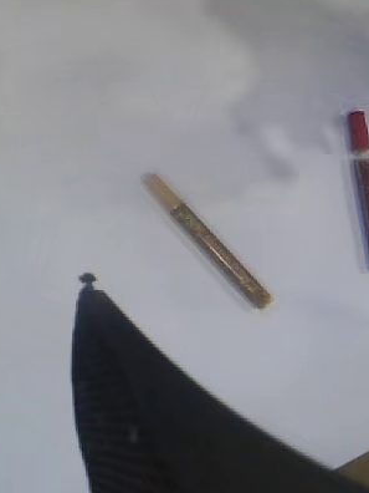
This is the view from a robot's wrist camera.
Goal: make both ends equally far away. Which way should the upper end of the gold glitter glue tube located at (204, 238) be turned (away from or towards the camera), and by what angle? turn it away from the camera by 5°
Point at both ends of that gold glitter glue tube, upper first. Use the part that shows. (147, 175) and (266, 305)
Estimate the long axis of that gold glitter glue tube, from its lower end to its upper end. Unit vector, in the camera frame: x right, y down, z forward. x=-0.65, y=-0.76, z=-0.07
